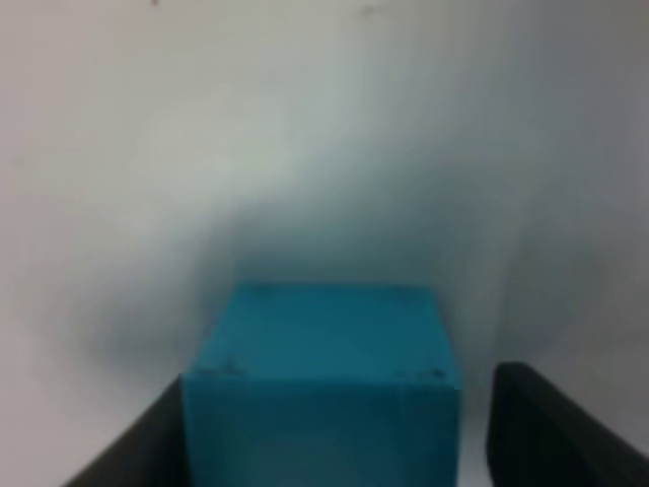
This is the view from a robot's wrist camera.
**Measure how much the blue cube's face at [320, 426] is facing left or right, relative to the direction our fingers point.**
Left by 4 deg

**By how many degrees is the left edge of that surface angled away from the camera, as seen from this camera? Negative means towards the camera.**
4

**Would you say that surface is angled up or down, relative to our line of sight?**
Down

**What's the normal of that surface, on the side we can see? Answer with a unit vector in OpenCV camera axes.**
(-0.06, 0.20, -0.98)

